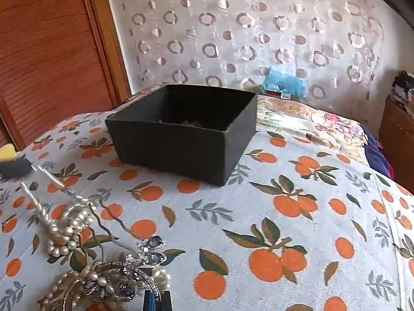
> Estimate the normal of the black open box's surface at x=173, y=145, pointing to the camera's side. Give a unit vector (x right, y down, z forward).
[-0.39, 0.52, -0.76]
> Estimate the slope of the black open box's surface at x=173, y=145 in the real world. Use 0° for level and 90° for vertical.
89 deg
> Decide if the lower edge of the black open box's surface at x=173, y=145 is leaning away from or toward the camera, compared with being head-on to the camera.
away from the camera
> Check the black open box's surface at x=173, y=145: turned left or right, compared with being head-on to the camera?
left
